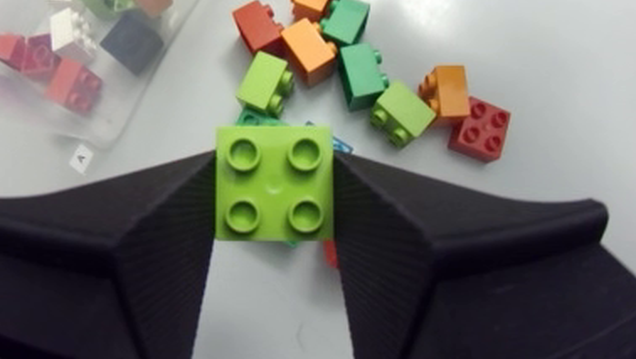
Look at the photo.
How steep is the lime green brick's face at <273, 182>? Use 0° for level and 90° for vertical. 7°
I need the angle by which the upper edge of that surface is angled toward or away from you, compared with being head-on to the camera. 3° away
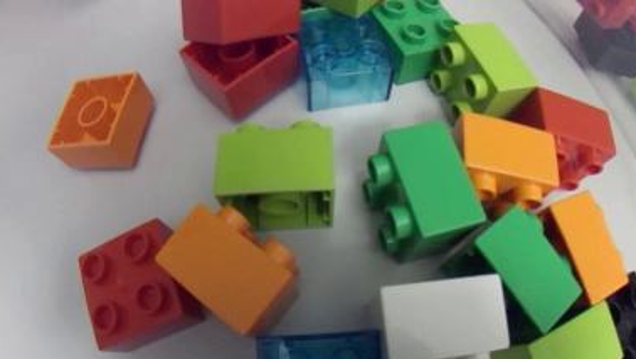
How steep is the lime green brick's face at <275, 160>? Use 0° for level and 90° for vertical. 1°
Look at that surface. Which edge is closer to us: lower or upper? lower
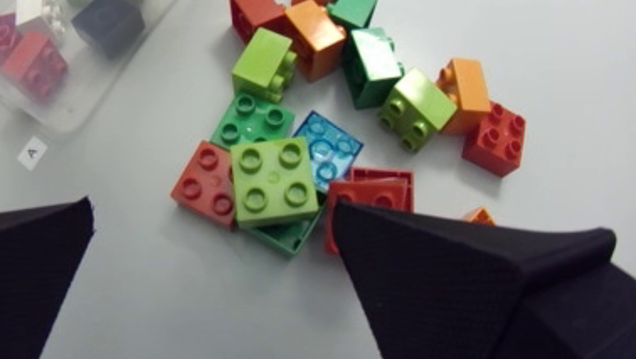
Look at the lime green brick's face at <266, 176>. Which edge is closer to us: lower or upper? lower
